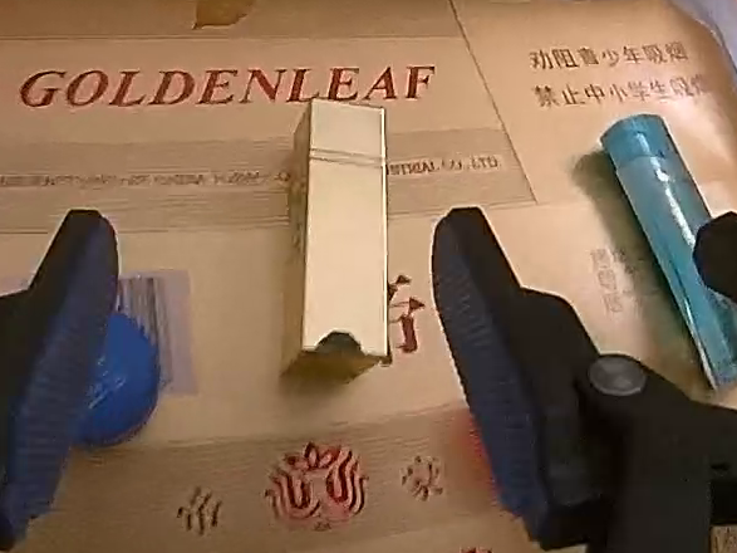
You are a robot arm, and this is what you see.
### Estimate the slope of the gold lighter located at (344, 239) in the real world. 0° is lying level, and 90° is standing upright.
4 degrees.

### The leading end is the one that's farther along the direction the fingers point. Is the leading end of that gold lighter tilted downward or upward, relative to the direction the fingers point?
Upward.

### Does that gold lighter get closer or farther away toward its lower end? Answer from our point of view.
Closer.

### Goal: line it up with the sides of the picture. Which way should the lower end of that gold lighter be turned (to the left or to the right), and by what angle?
Turn it to the right by 1 degree.

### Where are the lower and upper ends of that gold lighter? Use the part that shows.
(342, 380) and (345, 98)

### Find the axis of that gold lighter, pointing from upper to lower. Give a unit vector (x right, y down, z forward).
[0.01, 0.94, -0.33]

